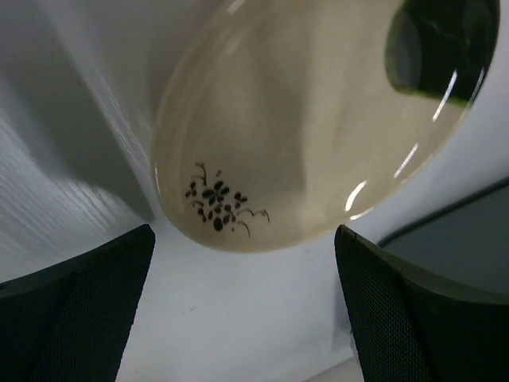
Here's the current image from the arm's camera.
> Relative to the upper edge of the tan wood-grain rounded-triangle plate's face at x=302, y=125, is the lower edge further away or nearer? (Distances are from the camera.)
Further away
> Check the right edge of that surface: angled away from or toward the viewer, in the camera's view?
Away
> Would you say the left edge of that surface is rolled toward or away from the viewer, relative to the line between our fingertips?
Toward
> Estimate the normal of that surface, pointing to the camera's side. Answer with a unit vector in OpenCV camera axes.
[0.38, 0.70, -0.61]
